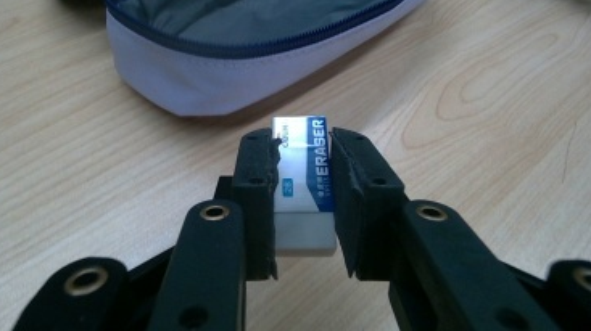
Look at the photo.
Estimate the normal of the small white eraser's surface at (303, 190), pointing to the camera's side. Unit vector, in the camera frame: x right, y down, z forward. (0.07, -0.51, -0.86)
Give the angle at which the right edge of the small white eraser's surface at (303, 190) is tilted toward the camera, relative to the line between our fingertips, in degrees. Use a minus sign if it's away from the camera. 0
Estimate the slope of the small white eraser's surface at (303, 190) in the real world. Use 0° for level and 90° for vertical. 3°.
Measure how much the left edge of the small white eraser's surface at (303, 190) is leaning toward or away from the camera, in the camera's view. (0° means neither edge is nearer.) Toward by 6°.
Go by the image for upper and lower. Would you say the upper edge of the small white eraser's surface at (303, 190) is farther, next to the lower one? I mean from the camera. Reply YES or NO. YES
